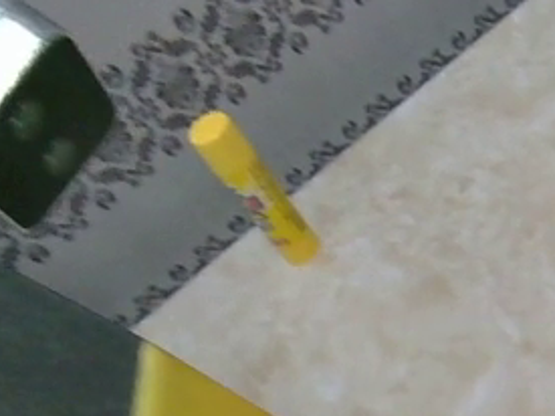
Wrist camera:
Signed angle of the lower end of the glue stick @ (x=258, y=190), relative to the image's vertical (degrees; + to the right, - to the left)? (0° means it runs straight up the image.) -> 38
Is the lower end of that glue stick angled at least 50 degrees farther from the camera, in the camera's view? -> no
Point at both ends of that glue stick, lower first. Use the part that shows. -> (x=311, y=258) and (x=200, y=116)
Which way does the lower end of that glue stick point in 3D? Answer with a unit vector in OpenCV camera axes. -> (0.49, 0.65, 0.58)
